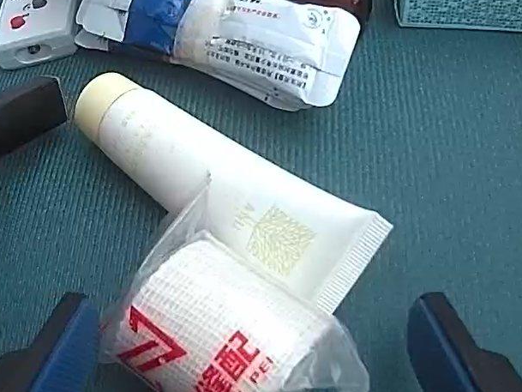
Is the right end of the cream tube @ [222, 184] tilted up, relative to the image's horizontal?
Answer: no
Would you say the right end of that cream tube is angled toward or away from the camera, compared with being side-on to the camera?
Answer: toward
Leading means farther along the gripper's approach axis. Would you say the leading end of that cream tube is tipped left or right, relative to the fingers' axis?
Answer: left
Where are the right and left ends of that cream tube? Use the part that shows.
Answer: [362, 277] and [83, 89]
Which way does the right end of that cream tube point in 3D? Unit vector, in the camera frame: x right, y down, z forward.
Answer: x=0.81, y=0.53, z=-0.26
